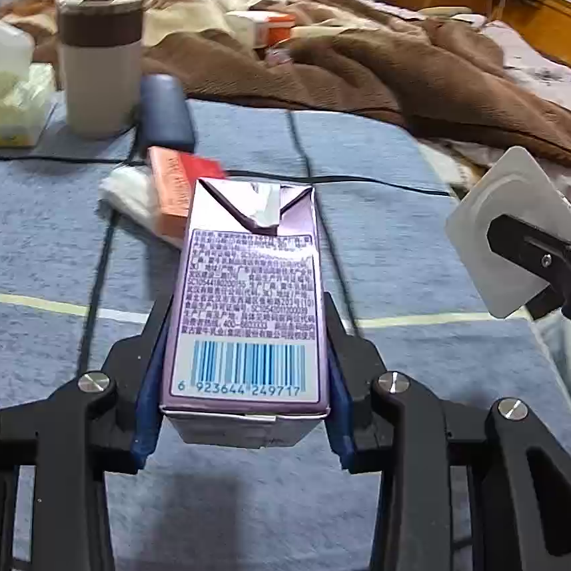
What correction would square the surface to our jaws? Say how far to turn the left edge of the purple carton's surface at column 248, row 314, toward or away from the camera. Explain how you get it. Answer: Normal (right, down, forward): [0.09, -0.48, -0.87]
Line between the fingertips: [0.99, -0.01, 0.12]
Result: 0 degrees
